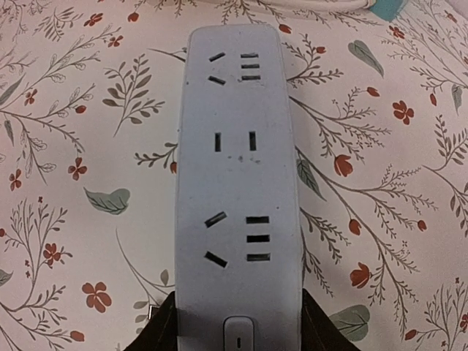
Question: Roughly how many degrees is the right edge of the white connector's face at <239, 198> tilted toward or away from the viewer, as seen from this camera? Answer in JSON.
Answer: {"direction": "toward", "degrees": 2}

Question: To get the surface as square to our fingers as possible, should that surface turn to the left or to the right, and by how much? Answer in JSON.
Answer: {"turn": "right", "degrees": 3}

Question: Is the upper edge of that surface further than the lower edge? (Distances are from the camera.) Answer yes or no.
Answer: Yes

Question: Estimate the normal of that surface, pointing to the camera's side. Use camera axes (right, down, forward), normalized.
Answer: x=-0.05, y=-0.26, z=-0.96

